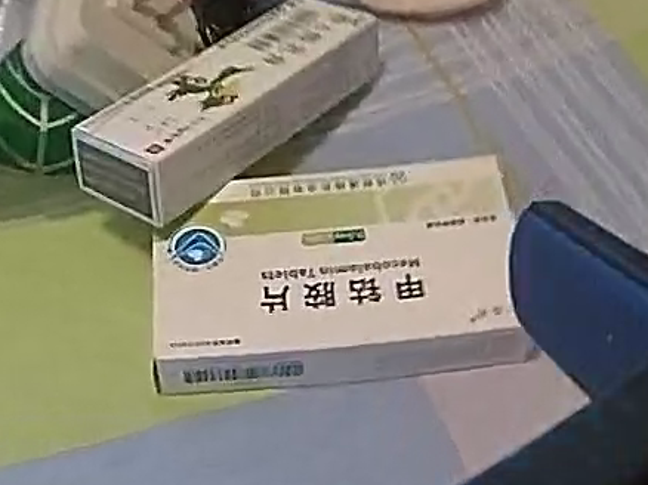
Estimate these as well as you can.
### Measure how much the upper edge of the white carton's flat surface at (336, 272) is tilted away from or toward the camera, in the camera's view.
33° away

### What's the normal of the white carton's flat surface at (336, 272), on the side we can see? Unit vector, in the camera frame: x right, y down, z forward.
x=0.02, y=-0.57, z=-0.82

